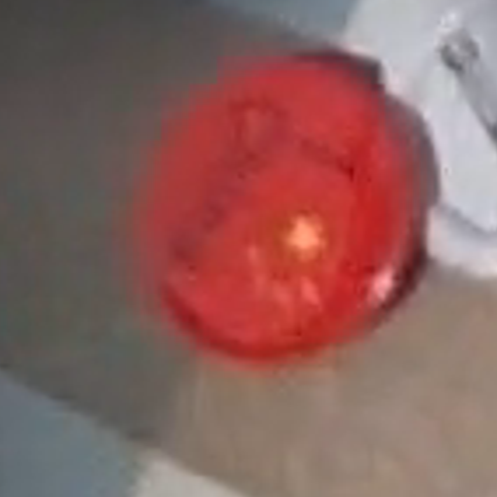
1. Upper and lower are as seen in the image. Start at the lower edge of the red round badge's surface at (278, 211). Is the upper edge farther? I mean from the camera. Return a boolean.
true
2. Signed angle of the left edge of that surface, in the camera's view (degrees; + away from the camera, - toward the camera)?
42
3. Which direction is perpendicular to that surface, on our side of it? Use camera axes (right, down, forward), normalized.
x=-0.66, y=-0.21, z=-0.72
